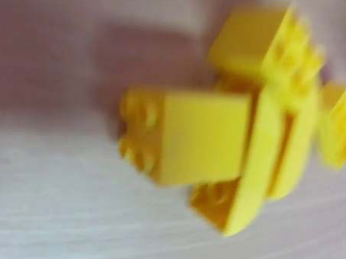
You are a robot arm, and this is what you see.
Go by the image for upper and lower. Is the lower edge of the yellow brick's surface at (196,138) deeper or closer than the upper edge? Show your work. Normal (right, down, forward): (0.49, 0.20, -0.85)
Result: Deeper
